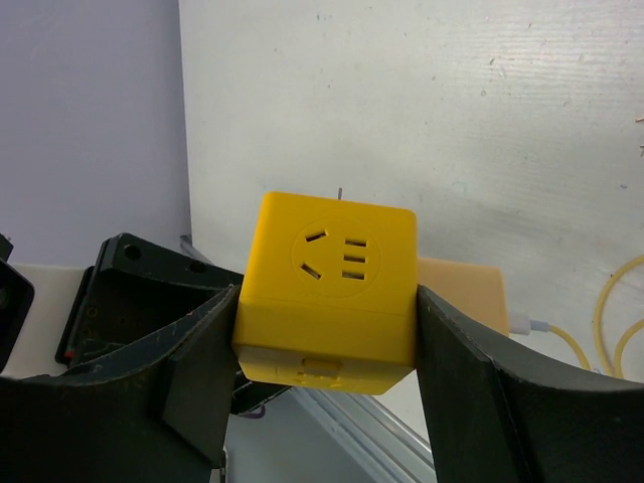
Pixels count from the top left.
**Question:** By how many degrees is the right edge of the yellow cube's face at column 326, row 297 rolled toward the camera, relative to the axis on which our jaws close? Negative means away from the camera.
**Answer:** -5

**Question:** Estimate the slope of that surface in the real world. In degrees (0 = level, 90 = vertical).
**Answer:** 66°

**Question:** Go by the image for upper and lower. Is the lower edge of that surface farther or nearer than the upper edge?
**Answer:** nearer

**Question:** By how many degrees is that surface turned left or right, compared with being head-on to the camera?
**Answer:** right by 5°

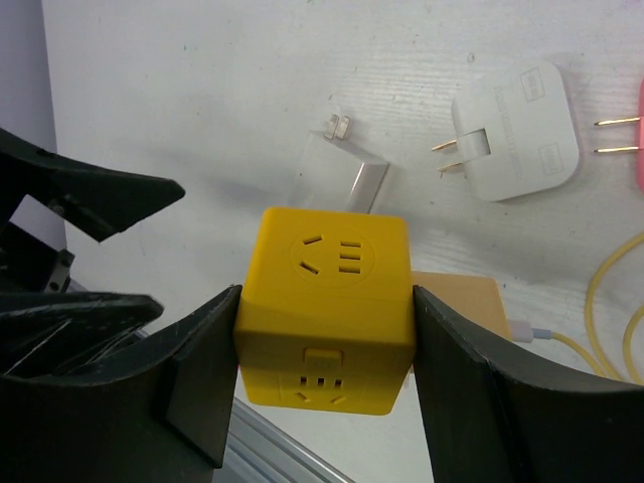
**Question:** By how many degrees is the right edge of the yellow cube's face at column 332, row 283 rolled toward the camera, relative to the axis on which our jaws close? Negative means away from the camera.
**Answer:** -3

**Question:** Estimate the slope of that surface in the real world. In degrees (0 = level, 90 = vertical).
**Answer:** 64°

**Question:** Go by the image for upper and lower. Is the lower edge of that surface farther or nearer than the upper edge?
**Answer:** nearer

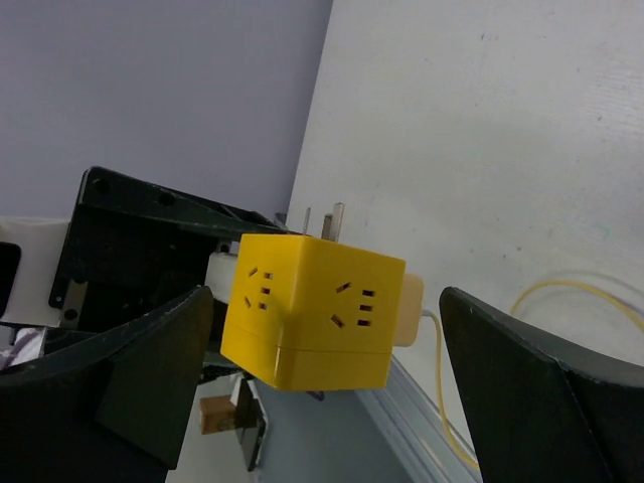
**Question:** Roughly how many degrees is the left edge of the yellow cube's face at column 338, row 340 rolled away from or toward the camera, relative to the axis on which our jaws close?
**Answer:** toward by 32°

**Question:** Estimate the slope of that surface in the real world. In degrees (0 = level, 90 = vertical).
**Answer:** 87°

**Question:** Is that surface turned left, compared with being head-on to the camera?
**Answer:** nope

